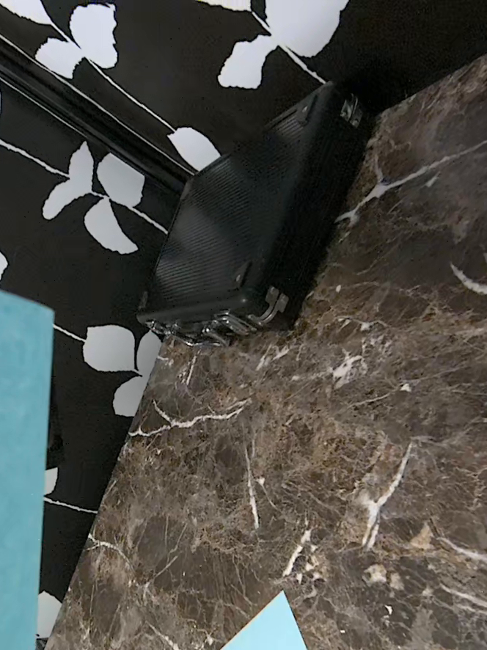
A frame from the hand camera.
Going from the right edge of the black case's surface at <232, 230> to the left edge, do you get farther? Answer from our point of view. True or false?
True

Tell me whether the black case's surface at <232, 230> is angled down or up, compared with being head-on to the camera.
Up

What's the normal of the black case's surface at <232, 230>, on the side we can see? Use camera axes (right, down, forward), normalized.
x=-0.76, y=-0.44, z=-0.48

